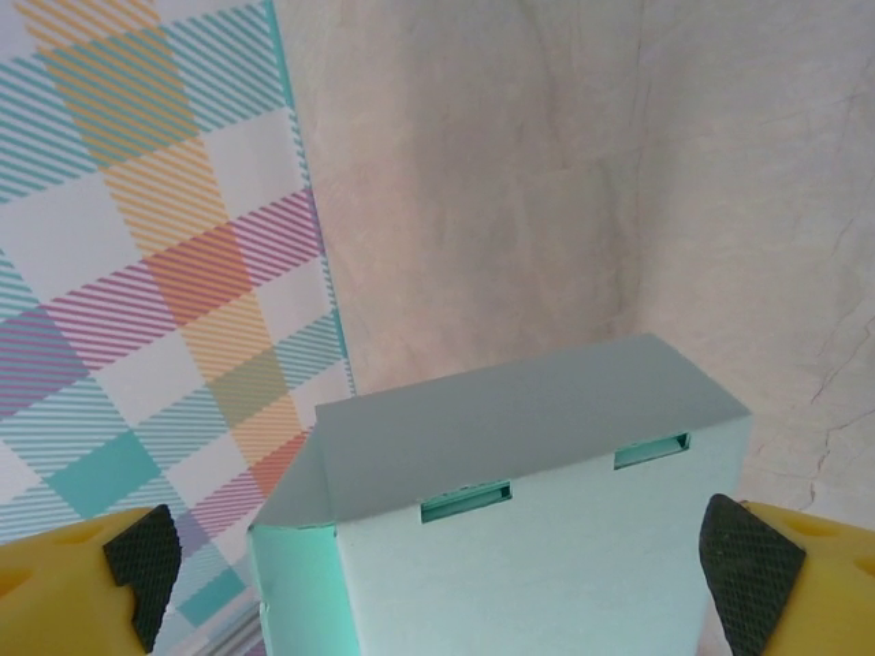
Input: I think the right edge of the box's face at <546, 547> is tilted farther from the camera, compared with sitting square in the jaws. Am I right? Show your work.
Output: Normal (right, down, forward): [0.27, 0.42, -0.87]
Line between the fingertips: [1.00, -0.01, 0.00]
Result: yes
